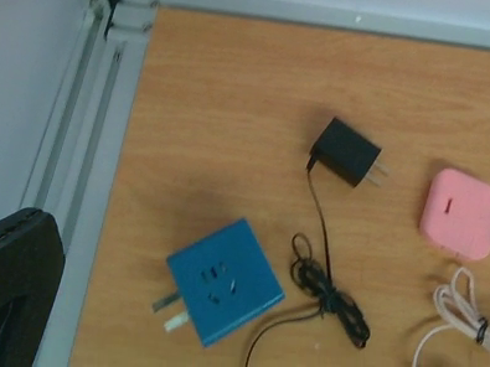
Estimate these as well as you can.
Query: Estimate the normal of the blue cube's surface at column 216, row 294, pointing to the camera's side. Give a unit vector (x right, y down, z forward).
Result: (0.06, -0.26, -0.96)
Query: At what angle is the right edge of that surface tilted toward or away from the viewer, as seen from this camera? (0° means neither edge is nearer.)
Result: 1° away from the viewer
